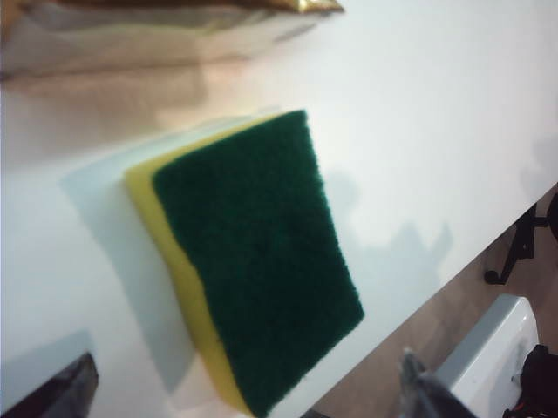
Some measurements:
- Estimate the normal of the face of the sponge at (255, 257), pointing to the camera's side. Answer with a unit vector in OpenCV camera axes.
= [0.62, 0.04, -0.78]
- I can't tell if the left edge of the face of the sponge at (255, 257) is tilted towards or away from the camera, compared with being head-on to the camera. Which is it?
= towards
